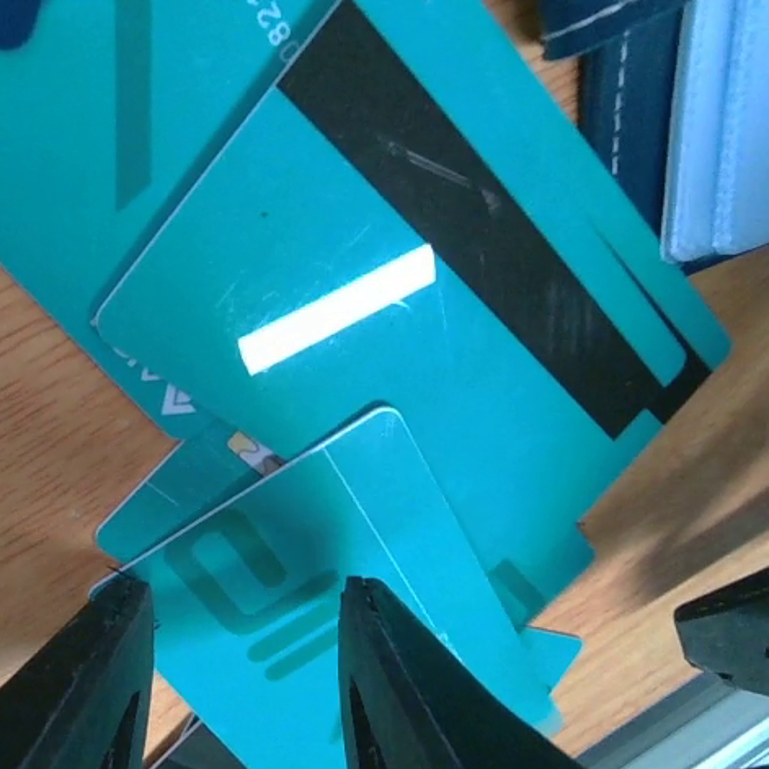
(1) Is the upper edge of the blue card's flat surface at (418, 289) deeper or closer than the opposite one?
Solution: closer
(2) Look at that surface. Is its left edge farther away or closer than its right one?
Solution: closer
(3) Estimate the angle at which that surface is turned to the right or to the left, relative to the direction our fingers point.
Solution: right by 19 deg
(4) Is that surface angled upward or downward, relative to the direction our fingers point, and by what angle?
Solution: up by 3 deg
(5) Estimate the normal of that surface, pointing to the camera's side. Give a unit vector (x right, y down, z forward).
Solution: [0.49, 0.37, -0.79]
